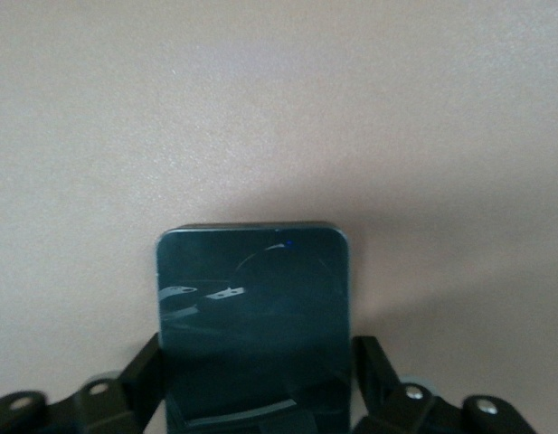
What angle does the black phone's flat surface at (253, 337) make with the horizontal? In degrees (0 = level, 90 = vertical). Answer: 2 degrees
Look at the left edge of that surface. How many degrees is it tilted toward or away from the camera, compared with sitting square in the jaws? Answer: 0 degrees
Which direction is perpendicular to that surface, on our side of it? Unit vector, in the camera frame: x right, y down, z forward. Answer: (-0.03, 0.03, -1.00)
